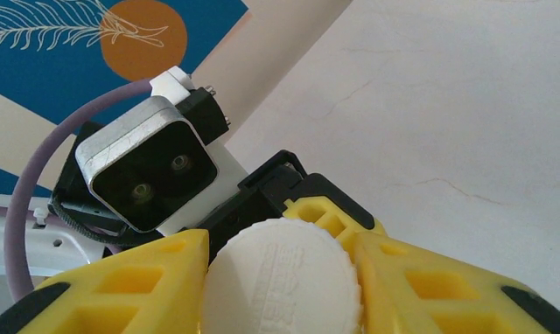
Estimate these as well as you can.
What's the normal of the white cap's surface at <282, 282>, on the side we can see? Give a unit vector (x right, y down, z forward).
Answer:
[-0.13, -0.50, -0.86]
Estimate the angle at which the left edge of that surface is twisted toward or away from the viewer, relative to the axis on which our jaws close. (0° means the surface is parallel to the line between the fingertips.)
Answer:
8° away
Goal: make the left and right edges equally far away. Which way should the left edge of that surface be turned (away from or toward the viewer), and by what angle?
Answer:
Turn it 7° toward the viewer
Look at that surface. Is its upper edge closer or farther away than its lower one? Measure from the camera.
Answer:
Farther away
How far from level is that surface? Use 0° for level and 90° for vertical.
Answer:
30°
